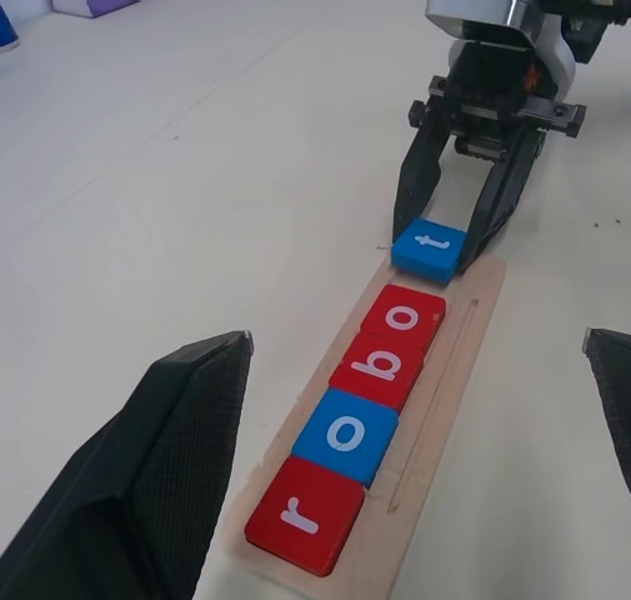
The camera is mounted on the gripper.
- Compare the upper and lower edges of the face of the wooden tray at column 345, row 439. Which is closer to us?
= Lower.
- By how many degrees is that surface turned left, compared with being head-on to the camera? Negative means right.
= 8
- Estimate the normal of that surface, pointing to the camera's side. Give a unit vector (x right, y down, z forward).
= (-0.17, -0.69, -0.71)
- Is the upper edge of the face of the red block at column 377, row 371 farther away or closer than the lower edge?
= Farther away.
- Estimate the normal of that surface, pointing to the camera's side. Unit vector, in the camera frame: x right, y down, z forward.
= (-0.17, -0.69, -0.70)
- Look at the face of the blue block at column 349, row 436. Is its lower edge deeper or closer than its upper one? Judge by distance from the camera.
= Closer.
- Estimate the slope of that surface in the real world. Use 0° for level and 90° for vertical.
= 1°.
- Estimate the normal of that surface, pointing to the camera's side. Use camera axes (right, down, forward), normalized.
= (-0.17, -0.69, -0.70)
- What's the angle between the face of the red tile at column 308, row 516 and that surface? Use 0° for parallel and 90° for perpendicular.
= 1°.
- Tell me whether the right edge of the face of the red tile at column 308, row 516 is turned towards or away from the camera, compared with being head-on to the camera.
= Towards.
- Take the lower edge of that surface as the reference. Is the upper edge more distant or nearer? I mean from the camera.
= More distant.
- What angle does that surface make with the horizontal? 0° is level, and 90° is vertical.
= 1°.
